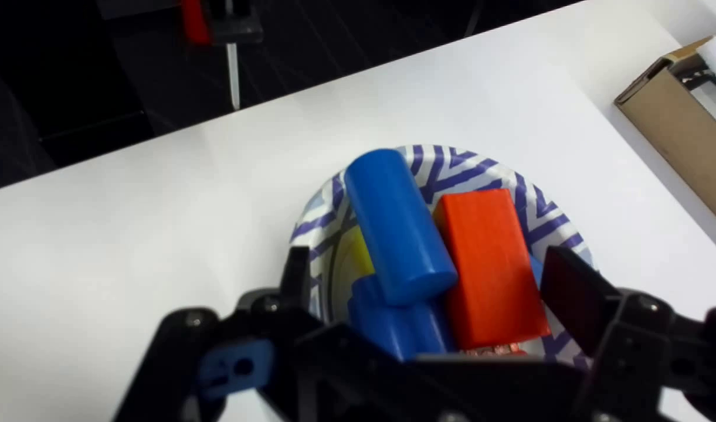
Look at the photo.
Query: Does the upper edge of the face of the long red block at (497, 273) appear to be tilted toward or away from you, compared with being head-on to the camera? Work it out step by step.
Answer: Normal (right, down, forward): x=0.06, y=-0.46, z=-0.89
Result: away
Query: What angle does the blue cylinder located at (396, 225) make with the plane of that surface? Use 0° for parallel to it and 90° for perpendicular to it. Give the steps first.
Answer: Ends: upper (369, 152); lower (425, 299)
Axis, lower to upper (right, down, forward): x=-0.27, y=-0.82, z=0.50
Other normal: x=0.06, y=-0.46, z=-0.89
Result: 5 degrees
